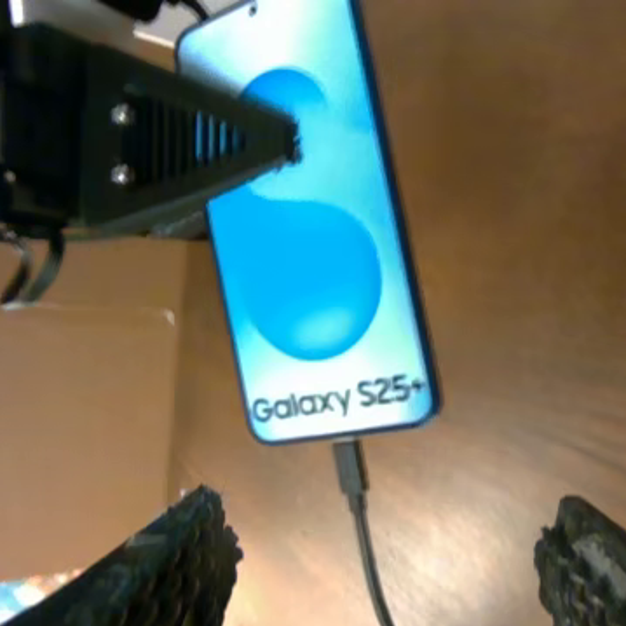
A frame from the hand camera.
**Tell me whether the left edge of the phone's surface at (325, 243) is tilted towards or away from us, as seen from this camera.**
Away from us.

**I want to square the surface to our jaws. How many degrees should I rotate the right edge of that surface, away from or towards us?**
Turn it 22 degrees away from us.

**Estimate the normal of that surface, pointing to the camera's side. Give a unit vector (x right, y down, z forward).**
(-0.50, 0.05, -0.86)

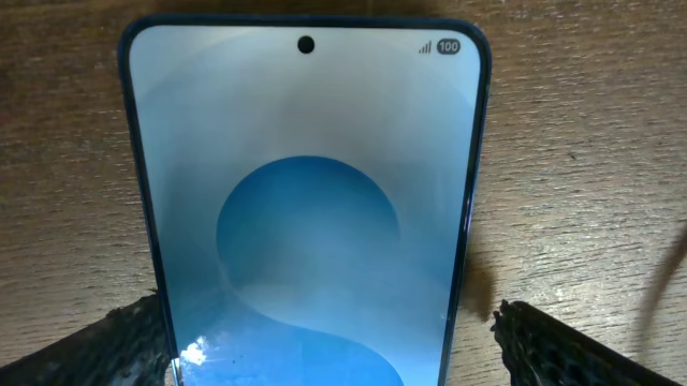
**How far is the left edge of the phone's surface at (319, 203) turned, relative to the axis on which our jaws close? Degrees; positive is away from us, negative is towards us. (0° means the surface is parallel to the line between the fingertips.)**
-3

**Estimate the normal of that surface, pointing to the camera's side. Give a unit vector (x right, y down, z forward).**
(0.05, 0.31, -0.95)

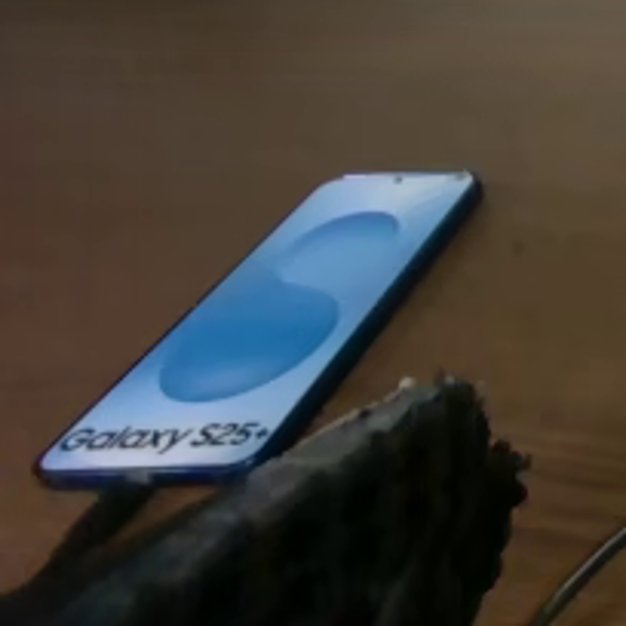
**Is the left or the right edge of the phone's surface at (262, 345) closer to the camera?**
The right edge.

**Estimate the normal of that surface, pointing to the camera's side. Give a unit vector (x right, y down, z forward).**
(-0.37, -0.76, -0.53)

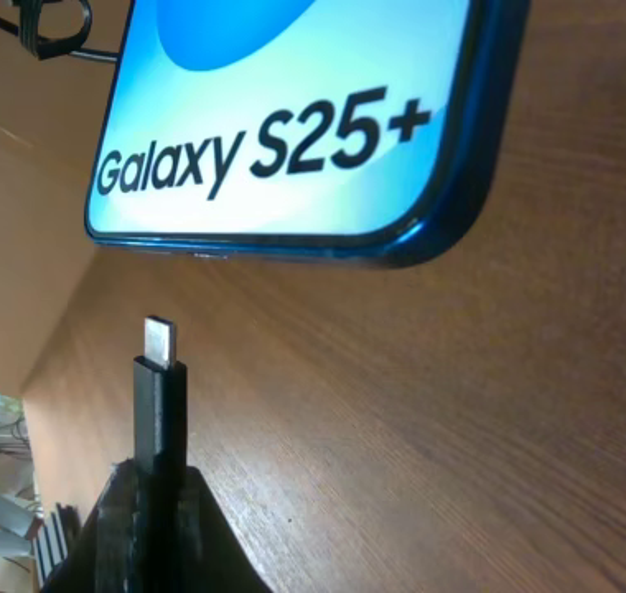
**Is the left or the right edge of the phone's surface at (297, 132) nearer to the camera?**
The right edge.

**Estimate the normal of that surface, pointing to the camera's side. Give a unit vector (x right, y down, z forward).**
(-0.60, -0.22, -0.77)

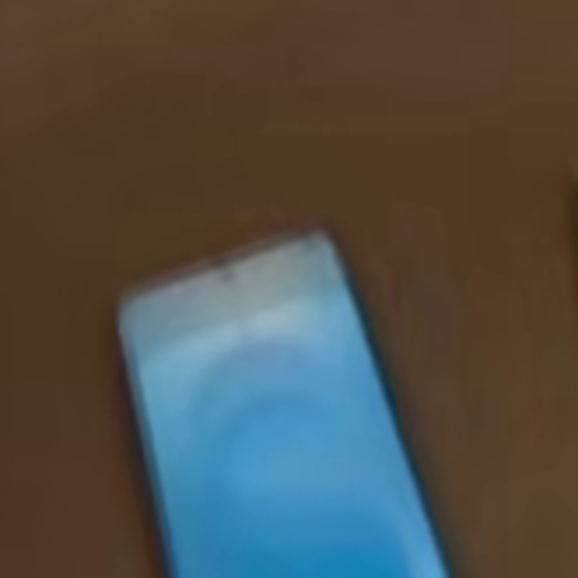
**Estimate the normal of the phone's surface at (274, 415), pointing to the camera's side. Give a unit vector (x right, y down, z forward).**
(-0.11, -0.38, -0.92)

